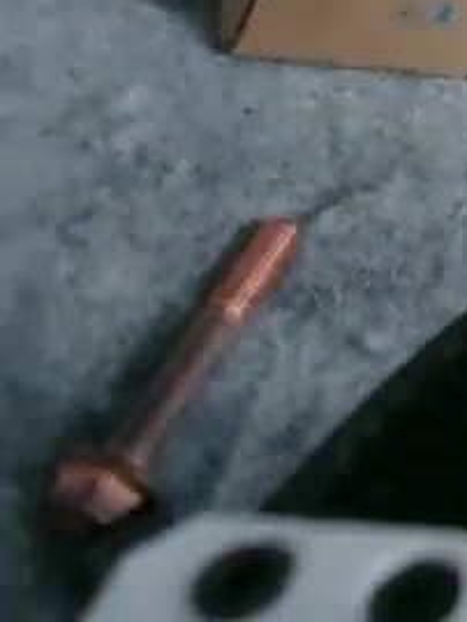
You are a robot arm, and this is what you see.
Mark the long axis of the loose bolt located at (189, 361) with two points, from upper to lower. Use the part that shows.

(290, 214) and (76, 526)

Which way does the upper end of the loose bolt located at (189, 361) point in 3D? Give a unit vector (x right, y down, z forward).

(0.42, -0.69, 0.59)

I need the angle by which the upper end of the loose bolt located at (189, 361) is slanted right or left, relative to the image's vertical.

Right by 34 degrees.

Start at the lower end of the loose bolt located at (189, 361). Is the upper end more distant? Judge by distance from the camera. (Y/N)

Y

